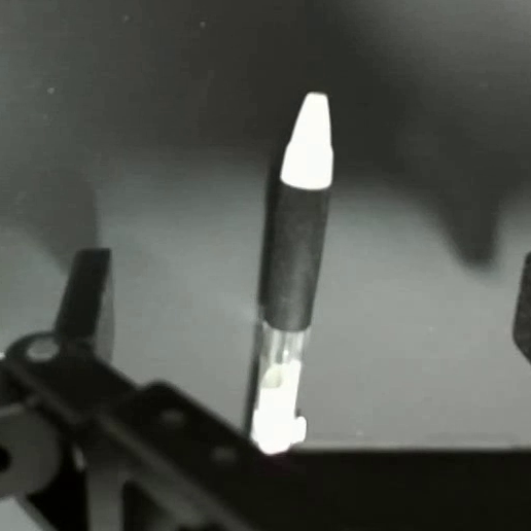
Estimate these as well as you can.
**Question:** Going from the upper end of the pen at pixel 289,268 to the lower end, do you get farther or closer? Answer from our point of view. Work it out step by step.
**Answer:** Ends: lower 267,452; upper 311,92
Axis, upper to lower (right, down, forward): x=-0.10, y=0.87, z=0.49
Result: farther

